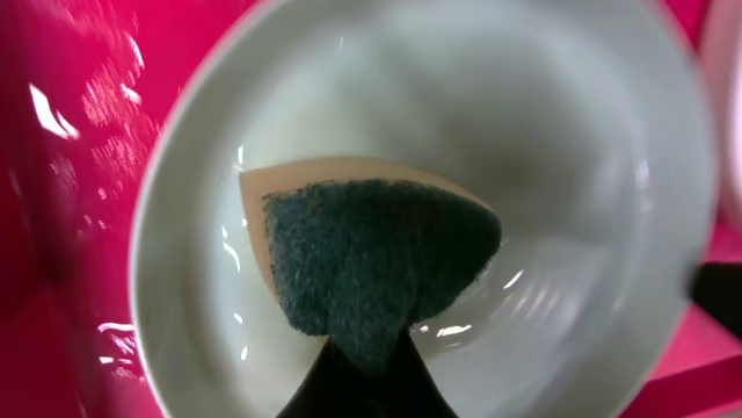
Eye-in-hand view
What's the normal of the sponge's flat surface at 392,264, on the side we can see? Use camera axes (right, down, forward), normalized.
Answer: (0.29, -0.09, -0.95)
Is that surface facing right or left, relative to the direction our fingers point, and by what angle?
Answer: Right by 20°
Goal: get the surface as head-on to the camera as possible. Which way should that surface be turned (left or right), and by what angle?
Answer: Turn it left by 20°
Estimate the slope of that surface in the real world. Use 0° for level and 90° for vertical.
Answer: 19°
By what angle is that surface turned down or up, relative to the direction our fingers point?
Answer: Up by 32°
